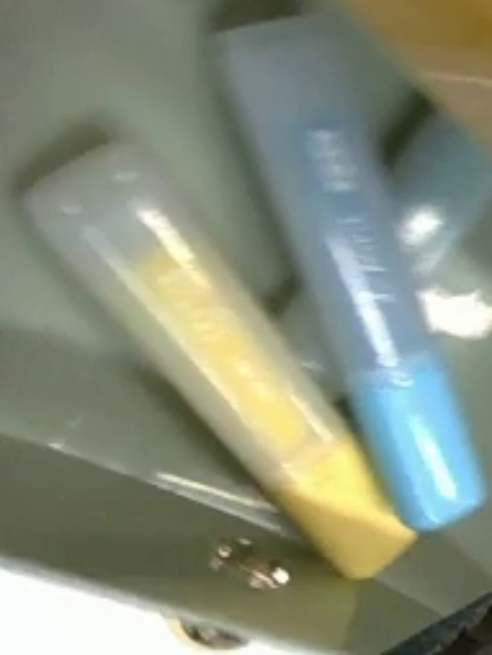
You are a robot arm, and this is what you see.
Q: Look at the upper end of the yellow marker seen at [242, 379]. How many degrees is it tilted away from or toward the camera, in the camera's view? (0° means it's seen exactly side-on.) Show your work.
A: Ends: upper [70, 162]; lower [388, 564]
Axis, lower to upper (right, down, forward): [-0.54, -0.81, -0.25]
Result: 17° toward
